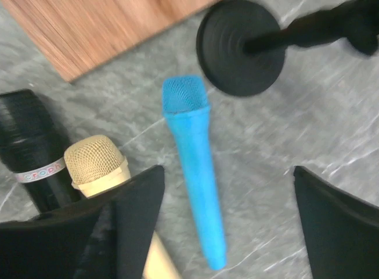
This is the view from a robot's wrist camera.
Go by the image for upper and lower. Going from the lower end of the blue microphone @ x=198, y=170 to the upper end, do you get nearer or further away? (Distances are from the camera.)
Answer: nearer
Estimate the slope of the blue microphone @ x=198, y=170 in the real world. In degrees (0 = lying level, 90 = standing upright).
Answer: 7 deg
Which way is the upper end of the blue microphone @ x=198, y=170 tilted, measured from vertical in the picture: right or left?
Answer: left
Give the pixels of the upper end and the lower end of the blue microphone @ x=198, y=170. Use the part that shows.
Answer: x=180, y=76 and x=217, y=269
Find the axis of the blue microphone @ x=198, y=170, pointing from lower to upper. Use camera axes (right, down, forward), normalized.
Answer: (-0.18, -0.92, -0.36)
